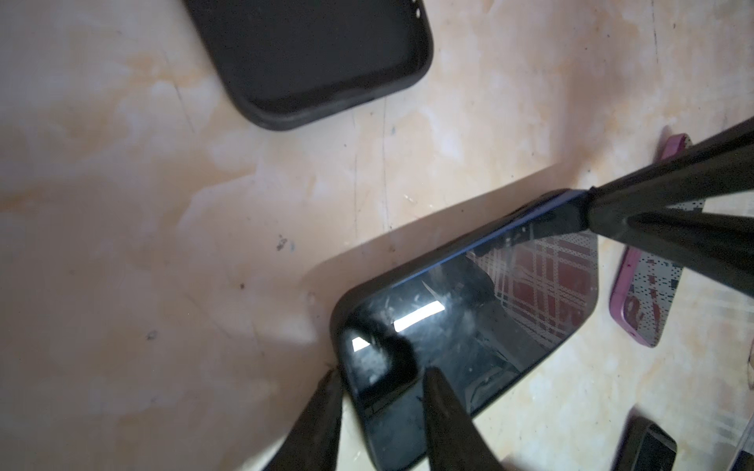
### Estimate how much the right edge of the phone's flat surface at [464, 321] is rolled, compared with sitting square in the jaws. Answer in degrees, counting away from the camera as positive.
24

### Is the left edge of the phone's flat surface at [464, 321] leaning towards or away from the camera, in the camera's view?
towards the camera

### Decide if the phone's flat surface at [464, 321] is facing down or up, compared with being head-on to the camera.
down

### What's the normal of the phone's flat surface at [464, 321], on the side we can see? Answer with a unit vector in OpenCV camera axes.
[0.40, 0.09, -0.91]

